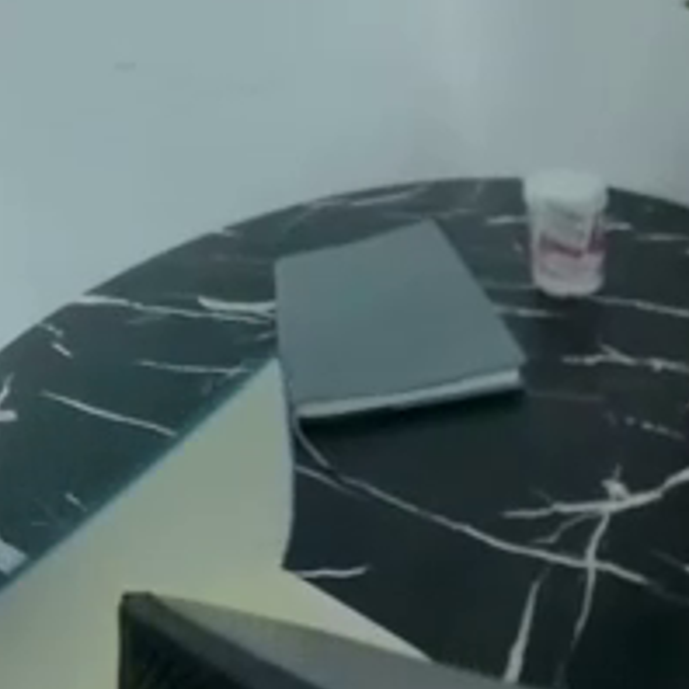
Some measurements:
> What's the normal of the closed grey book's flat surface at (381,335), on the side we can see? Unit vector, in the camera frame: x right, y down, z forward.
(-0.15, -0.80, -0.58)
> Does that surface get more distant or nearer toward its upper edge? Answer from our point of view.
more distant
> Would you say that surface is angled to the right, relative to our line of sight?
no
